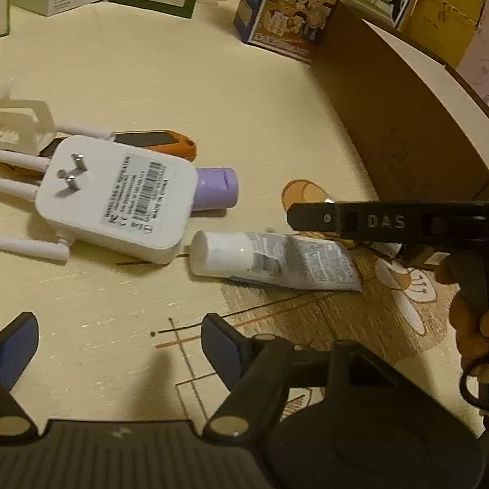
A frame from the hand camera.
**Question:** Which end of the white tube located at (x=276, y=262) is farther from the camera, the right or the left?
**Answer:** right

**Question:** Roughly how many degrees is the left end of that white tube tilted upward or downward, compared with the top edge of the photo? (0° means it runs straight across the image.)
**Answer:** 6 deg up

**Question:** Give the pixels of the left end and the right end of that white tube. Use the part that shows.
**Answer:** (x=188, y=252) and (x=363, y=270)

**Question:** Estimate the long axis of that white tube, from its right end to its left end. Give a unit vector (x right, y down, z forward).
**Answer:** x=-0.81, y=-0.11, z=-0.57

